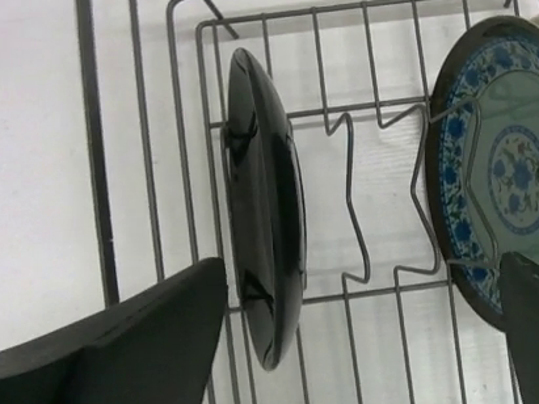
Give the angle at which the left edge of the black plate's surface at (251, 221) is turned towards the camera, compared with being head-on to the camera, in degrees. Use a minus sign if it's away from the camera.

-79

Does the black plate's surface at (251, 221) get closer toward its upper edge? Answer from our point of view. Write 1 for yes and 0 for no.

1

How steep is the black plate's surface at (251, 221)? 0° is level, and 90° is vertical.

66 degrees

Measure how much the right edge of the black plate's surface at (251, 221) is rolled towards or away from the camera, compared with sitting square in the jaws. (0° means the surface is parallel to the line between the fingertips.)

64 degrees towards the camera

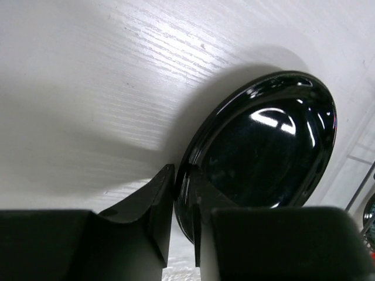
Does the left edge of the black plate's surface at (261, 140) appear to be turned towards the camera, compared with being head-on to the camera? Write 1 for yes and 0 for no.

1

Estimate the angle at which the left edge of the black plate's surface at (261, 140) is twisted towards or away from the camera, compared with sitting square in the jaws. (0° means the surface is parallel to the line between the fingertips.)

26 degrees towards the camera

